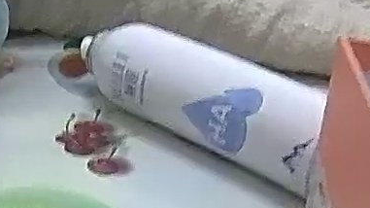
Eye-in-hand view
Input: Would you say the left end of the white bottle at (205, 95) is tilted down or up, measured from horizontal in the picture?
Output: Up.
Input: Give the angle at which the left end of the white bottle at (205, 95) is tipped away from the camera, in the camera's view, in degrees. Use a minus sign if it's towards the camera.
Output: 34
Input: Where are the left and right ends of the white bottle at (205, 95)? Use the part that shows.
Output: (83, 41) and (323, 156)
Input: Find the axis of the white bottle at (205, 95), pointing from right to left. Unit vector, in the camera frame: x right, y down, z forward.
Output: [-0.75, -0.36, 0.55]
